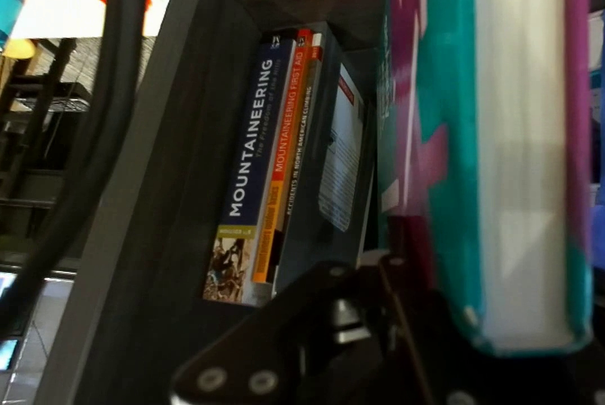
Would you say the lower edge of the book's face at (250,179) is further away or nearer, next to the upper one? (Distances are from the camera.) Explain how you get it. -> Normal (right, down, forward): x=-0.41, y=-0.33, z=-0.85
Result: nearer
